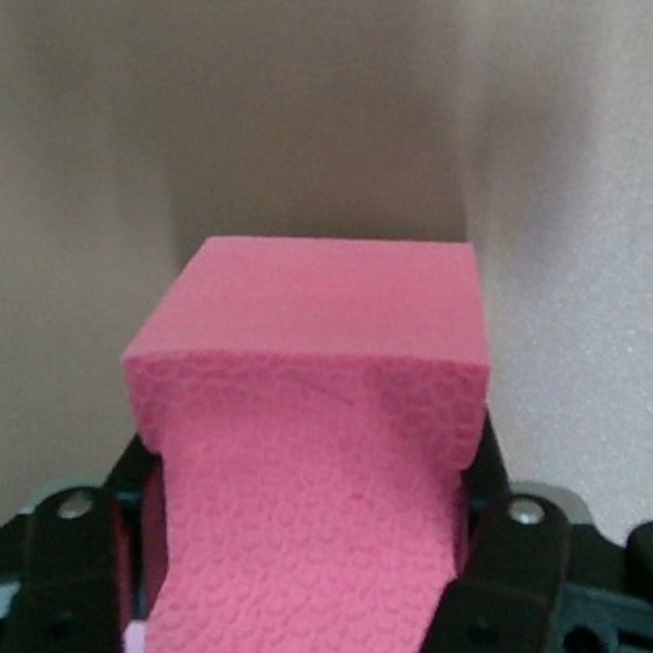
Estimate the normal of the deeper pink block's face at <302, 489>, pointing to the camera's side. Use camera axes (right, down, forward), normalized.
x=-0.10, y=0.39, z=-0.92
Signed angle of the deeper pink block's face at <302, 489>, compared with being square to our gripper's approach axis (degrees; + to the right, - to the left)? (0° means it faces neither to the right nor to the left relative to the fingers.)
-3
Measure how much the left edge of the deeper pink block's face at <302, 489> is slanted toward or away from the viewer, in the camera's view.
Away by 8 degrees.
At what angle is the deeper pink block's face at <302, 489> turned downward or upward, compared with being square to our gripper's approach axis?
Down by 6 degrees.
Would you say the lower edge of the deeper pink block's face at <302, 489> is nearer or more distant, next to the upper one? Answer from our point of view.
More distant.
